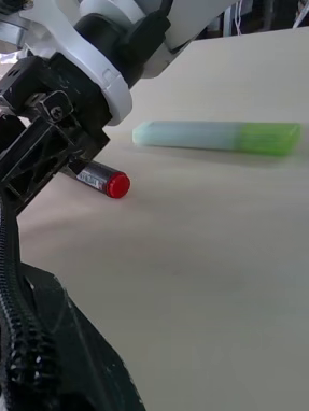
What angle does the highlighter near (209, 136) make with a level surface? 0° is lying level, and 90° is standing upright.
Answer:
2 degrees.
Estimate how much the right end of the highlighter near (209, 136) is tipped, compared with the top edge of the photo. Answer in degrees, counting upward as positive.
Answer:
-3
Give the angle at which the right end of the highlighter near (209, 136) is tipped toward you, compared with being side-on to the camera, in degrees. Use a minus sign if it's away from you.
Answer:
15
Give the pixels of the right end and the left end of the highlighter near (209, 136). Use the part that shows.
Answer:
(298, 141) and (133, 132)
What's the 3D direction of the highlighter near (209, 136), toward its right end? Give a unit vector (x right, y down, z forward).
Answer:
[0.92, 0.19, -0.33]
